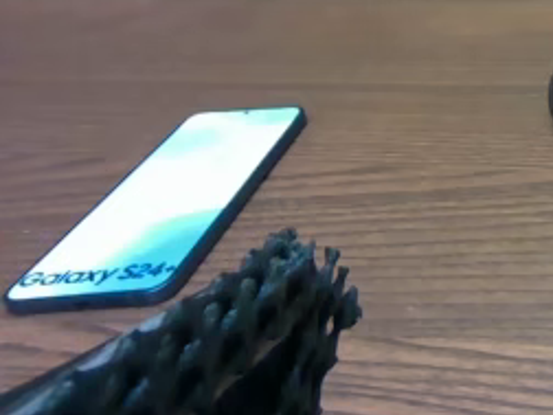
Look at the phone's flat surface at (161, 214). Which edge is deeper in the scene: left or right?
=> the left edge
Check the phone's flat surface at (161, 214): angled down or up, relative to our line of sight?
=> up
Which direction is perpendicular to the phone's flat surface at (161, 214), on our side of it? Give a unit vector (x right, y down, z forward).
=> [-0.31, -0.78, -0.55]
